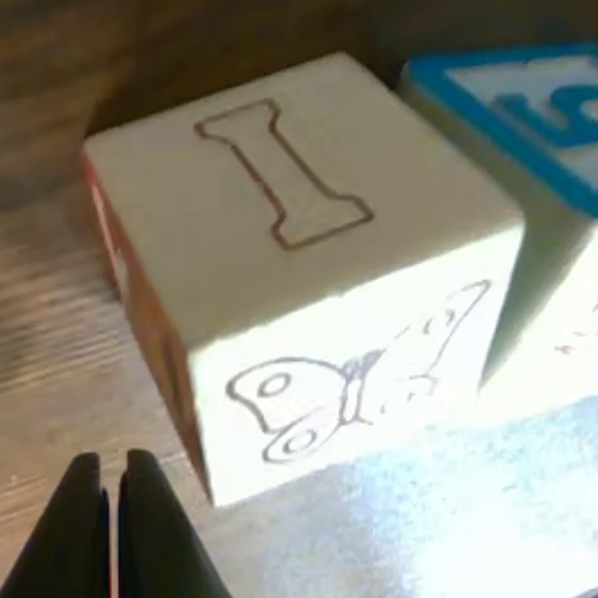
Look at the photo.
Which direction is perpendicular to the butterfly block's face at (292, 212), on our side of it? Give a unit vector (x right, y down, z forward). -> (0.04, -0.60, -0.80)
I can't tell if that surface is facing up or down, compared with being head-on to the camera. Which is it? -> up
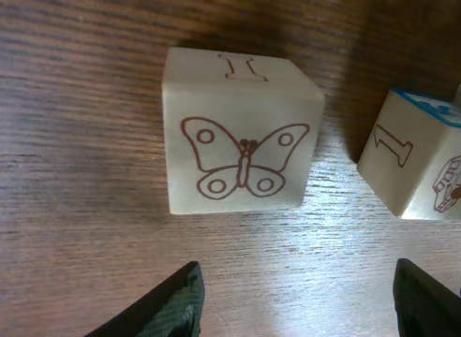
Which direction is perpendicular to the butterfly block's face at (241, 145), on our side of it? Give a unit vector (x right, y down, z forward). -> (0.11, 0.54, -0.83)
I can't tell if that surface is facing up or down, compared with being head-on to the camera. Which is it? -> down
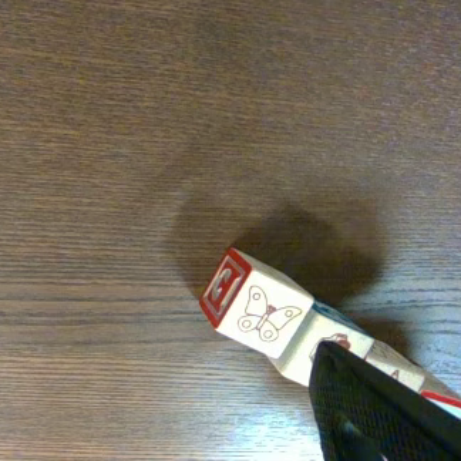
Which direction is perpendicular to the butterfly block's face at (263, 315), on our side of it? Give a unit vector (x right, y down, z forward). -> (0.29, 0.26, -0.92)
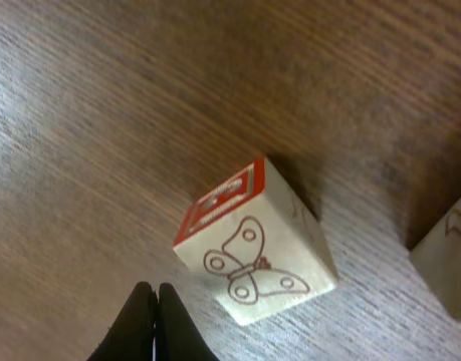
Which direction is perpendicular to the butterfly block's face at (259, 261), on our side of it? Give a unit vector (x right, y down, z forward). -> (-0.08, 0.31, -0.95)
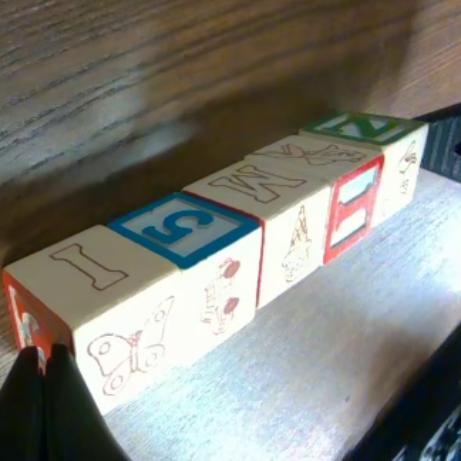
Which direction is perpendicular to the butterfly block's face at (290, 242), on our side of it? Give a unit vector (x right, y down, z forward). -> (0.79, 0.32, -0.52)
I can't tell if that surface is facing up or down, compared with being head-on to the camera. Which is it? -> down
